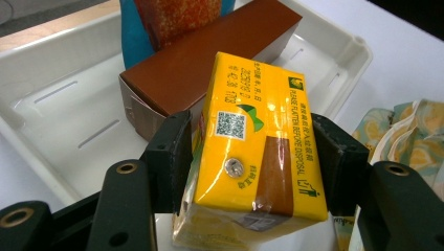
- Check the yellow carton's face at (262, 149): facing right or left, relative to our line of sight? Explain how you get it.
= Normal (right, down, forward): [0.23, -0.47, -0.85]
Result: Right.
